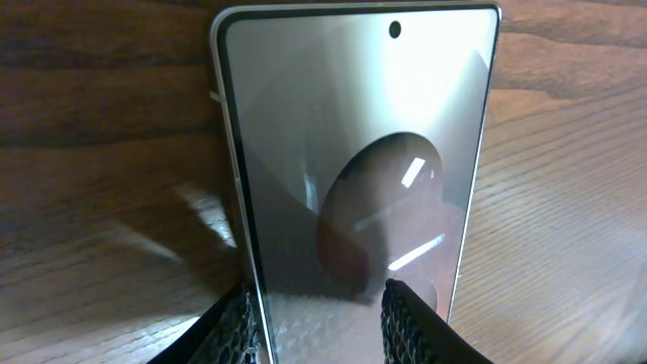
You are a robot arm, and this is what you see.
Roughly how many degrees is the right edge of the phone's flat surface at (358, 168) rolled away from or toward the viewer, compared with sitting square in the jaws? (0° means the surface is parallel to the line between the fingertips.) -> away by 27 deg
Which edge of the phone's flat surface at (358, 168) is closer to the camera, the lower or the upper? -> upper
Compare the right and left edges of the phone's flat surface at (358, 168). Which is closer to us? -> left
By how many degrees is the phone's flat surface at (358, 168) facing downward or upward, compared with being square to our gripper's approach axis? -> up by 3 deg
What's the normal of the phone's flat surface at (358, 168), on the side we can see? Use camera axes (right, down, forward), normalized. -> (0.45, 0.35, -0.82)
